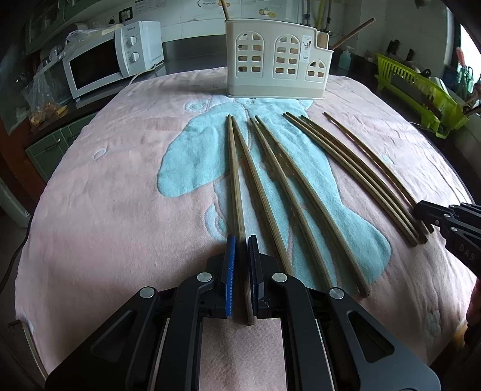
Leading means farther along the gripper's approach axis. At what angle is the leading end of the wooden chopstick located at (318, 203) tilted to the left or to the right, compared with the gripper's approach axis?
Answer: 21 deg to the left
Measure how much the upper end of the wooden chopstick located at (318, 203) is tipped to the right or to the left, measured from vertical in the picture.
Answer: 32 deg to the left
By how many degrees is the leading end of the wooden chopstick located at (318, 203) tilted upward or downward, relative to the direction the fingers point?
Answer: 36 deg upward
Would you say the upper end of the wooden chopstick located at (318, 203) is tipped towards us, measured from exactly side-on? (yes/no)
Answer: no
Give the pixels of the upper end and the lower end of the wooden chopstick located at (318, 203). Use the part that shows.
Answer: (255, 116) and (367, 296)
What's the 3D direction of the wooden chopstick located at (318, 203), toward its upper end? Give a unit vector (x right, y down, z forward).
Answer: (-0.29, -0.75, 0.59)
